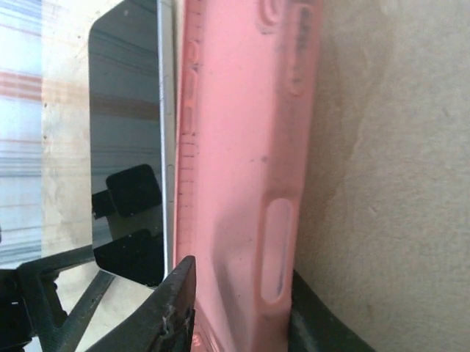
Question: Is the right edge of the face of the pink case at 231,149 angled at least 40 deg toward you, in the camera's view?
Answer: Yes

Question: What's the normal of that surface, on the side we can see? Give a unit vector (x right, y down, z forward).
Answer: x=-0.81, y=-0.01, z=-0.58

